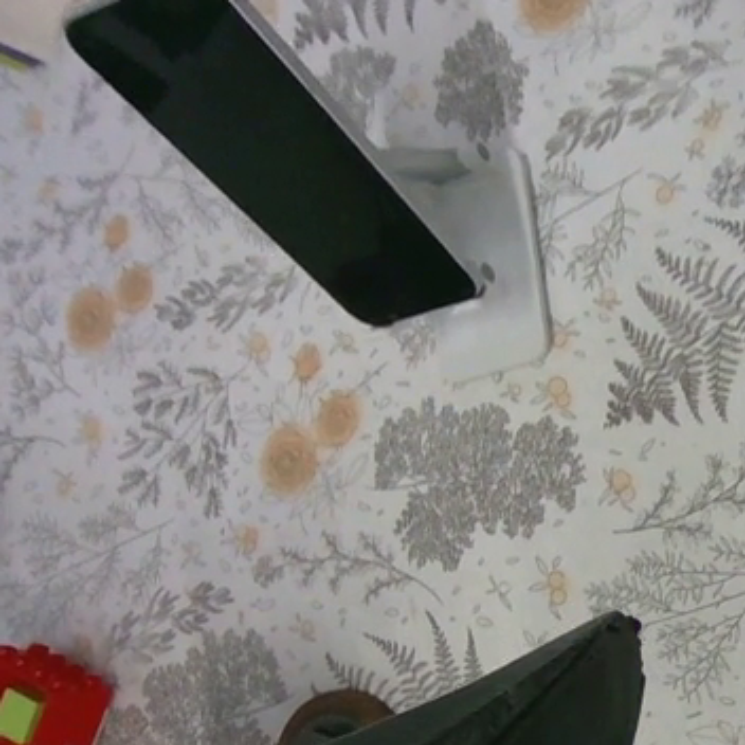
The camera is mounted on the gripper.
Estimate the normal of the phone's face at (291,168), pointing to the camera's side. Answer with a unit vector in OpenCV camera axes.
(-0.36, 0.72, -0.60)
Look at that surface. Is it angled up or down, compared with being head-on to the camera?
down
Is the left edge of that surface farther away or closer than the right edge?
farther away
